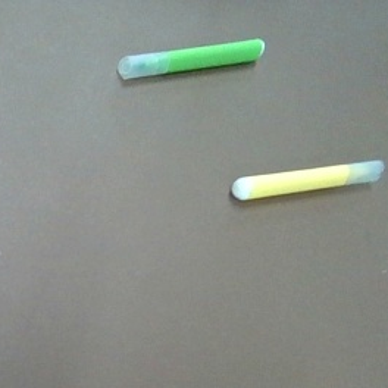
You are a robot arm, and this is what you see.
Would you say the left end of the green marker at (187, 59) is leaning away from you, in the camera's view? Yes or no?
No.

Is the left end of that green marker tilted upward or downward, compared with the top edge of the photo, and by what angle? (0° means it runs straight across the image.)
7° down.

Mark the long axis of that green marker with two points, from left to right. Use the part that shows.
(118, 68) and (262, 50)

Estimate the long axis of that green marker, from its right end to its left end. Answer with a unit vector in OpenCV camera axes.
x=-0.74, y=0.12, z=-0.66

